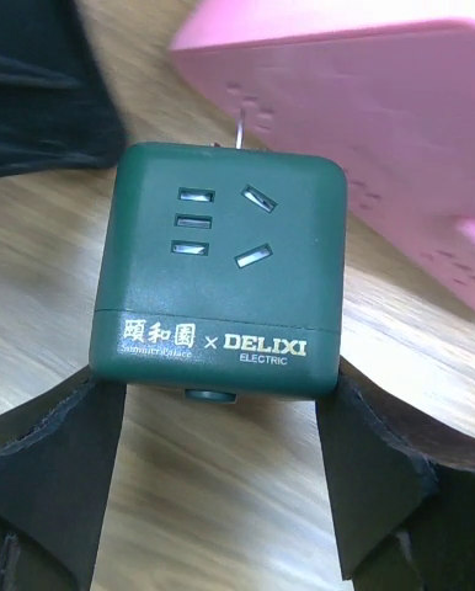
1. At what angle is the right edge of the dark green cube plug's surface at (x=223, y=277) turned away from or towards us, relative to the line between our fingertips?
2° away from us
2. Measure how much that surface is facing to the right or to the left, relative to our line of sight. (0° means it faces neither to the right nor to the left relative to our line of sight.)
0°
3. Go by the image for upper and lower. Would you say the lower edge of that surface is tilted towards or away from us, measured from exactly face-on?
towards us
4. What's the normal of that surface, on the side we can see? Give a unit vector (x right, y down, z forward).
[0.03, -0.21, -0.98]
